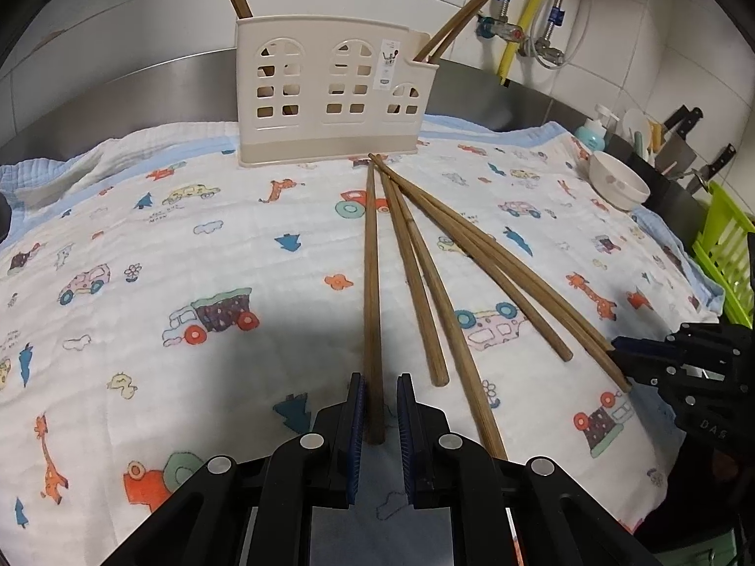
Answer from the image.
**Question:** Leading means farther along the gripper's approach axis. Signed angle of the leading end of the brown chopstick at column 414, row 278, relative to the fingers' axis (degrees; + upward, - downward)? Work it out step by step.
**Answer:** Ends: upper column 383, row 171; lower column 441, row 386
Axis, lower to upper (right, down, forward): (-0.12, -0.73, 0.67)
Fingers: (0.00, -0.19, 0.98)
Result: 37

